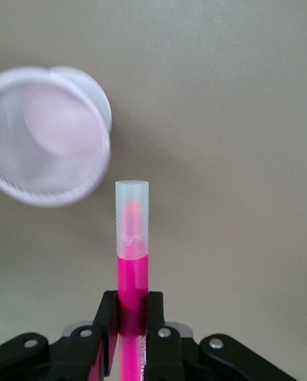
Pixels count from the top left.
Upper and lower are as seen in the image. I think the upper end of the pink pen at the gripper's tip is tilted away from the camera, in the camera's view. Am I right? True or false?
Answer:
false
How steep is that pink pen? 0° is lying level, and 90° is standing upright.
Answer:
18 degrees
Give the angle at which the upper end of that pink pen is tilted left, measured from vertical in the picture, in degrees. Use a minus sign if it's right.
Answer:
1
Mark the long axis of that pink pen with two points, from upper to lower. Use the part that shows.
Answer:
[131, 180] and [133, 380]
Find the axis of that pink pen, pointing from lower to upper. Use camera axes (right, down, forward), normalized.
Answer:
[0.00, -0.99, -0.11]
